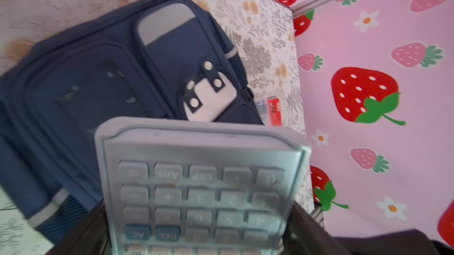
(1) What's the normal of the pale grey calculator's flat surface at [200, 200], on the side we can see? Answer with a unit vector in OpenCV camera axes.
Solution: x=0.14, y=0.47, z=-0.87
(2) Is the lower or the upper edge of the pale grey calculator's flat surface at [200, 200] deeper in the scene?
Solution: the lower edge
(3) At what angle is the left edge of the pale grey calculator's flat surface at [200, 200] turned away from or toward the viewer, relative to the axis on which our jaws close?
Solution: 1 degree away from the viewer
